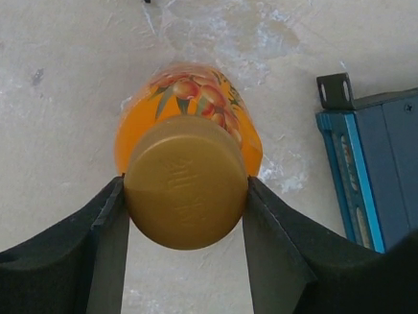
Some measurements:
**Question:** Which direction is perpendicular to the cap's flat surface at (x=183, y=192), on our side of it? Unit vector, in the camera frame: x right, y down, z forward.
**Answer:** (0.04, 0.26, -0.96)

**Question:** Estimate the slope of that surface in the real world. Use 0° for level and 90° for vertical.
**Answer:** 9 degrees

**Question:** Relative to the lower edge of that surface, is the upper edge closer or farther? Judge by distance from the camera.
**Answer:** Closer

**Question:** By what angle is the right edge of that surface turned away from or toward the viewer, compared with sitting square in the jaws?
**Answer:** Toward the viewer by 1 degree

